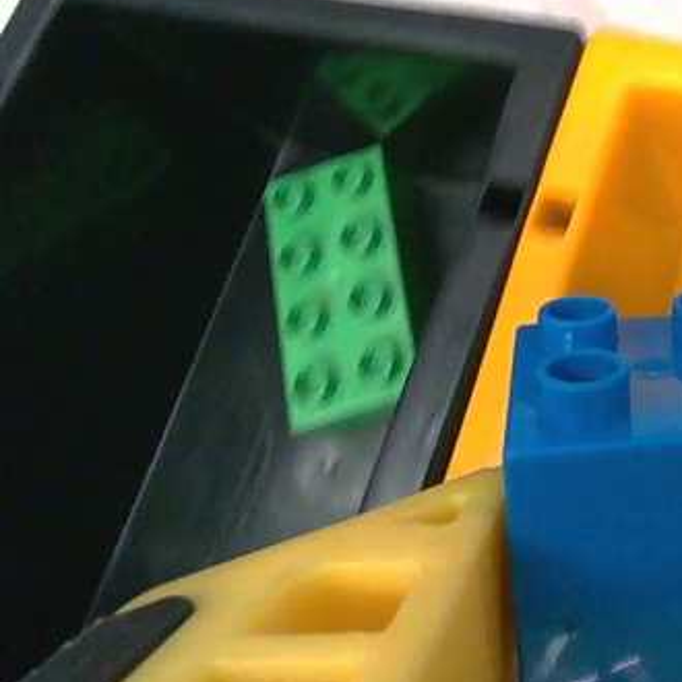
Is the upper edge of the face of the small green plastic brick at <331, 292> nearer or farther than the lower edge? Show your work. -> Normal (right, down, forward): [-0.47, -0.18, -0.86]
Result: farther
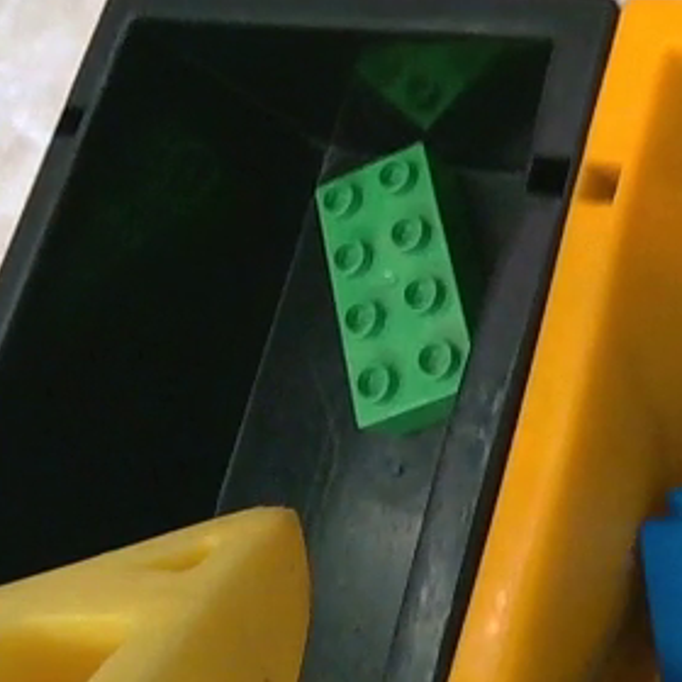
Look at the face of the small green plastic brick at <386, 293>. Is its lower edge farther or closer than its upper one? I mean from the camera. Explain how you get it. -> Normal (right, down, forward): [-0.53, -0.19, -0.83]
Result: closer
